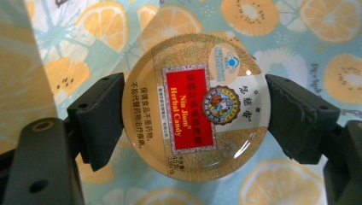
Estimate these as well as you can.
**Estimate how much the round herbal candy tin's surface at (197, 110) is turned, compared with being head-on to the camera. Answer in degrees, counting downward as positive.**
2

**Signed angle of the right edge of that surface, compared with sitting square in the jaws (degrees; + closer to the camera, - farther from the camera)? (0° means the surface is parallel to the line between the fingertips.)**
0

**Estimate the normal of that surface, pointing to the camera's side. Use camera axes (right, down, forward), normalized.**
x=0.01, y=0.00, z=-1.00

